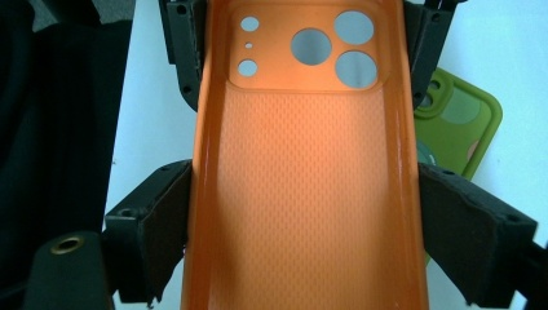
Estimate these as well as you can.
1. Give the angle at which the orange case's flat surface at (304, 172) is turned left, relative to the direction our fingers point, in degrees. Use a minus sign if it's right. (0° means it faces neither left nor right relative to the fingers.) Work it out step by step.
Normal (right, down, forward): x=-0.02, y=-0.22, z=-0.98
Fingers: x=0.00, y=-0.31, z=0.95
Result: 2
